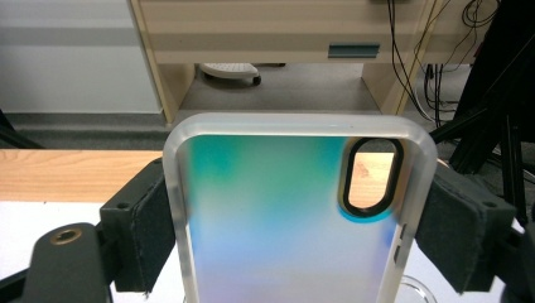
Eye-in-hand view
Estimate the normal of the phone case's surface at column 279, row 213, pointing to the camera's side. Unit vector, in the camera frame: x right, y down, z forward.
(0.07, 0.39, -0.92)
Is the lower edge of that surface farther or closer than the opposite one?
Farther
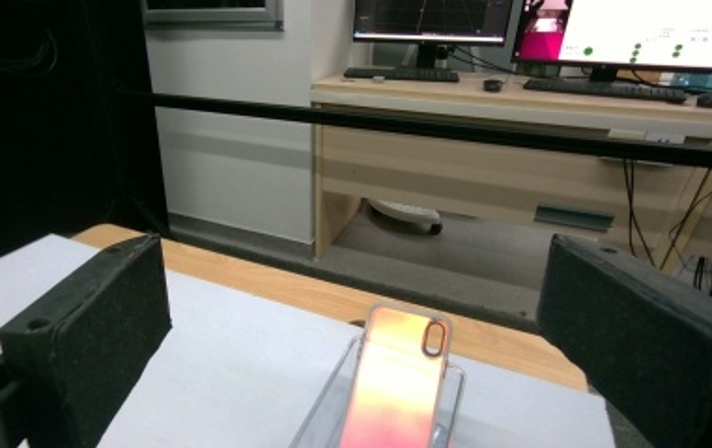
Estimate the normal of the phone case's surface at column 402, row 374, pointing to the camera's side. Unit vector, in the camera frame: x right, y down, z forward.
(-0.08, -0.46, -0.88)
